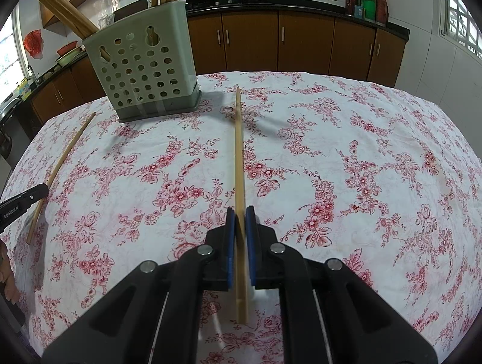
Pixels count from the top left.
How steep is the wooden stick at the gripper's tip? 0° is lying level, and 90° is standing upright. 0 degrees
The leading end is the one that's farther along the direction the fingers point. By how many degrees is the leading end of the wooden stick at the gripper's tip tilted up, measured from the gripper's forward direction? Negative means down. 35
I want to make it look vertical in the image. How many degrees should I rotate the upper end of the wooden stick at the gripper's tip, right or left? Turn it right by 1 degree
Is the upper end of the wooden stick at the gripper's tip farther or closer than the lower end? Farther
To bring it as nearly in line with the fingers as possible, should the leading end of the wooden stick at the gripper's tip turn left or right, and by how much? Turn it right by 1 degree
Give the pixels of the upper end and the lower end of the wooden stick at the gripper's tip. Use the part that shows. x=238, y=87 and x=242, y=324
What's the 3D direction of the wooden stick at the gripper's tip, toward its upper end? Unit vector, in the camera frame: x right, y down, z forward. [-0.02, -0.81, 0.58]
